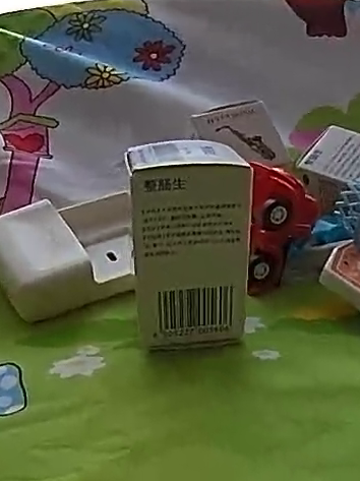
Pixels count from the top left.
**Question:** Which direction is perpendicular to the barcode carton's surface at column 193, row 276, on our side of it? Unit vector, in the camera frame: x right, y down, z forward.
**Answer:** (0.13, 0.37, -0.92)

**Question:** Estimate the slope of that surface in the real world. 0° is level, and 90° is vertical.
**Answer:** 90 deg

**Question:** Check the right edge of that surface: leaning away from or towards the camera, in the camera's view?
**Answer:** away

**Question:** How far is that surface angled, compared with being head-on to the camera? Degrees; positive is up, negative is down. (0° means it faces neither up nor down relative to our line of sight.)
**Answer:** -25

